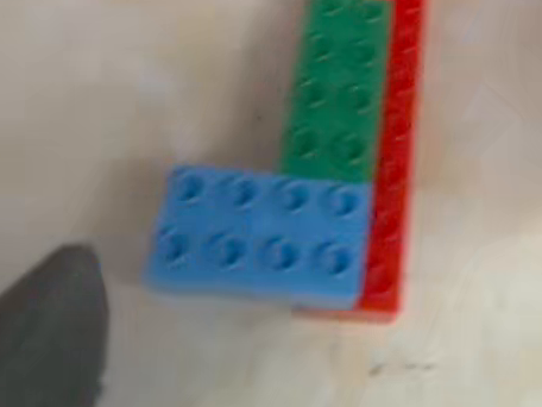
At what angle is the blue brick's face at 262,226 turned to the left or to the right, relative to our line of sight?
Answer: 0 deg
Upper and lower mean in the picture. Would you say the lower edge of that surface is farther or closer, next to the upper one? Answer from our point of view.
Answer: closer
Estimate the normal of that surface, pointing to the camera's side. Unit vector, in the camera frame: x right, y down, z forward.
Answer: [0.01, -0.29, -0.96]
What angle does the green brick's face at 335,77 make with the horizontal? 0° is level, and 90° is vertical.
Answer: 1 deg
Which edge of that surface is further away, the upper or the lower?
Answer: upper
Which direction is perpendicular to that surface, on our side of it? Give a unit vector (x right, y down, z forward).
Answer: [0.04, -0.28, -0.96]
